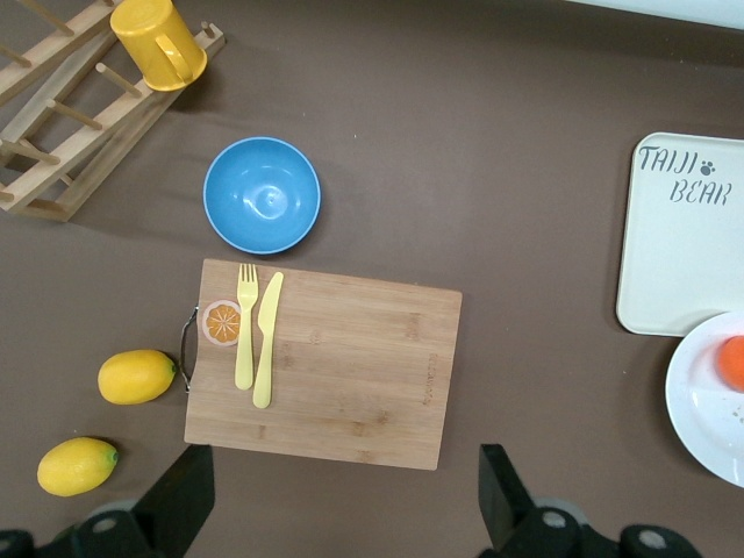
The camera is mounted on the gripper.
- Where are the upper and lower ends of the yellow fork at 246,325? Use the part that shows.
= 248,264 and 244,388
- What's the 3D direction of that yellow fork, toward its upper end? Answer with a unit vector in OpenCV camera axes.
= x=0.05, y=-1.00, z=-0.05
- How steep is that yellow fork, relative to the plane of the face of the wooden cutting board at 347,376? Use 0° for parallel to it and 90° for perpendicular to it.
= 0°
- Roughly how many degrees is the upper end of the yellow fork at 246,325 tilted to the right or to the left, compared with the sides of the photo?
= right by 2°
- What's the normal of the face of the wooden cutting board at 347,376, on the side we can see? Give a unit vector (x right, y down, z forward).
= x=0.03, y=0.05, z=-1.00
